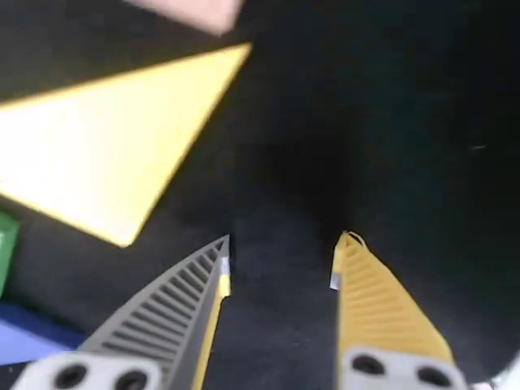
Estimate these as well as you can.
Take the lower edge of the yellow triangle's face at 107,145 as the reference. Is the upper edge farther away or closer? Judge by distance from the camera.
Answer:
Closer.
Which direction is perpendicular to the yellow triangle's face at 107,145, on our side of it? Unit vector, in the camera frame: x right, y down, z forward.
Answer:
(0.03, 0.43, -0.90)
